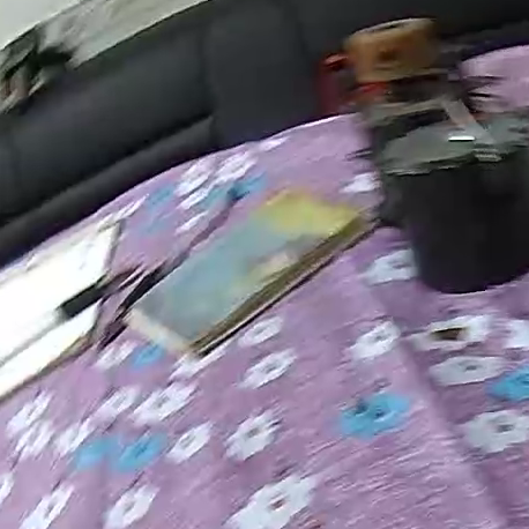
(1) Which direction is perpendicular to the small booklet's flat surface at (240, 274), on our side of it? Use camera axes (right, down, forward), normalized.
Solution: (-0.39, -0.80, -0.45)
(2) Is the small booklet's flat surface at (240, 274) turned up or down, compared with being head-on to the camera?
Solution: up
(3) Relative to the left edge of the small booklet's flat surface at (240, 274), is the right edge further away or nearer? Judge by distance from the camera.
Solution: nearer
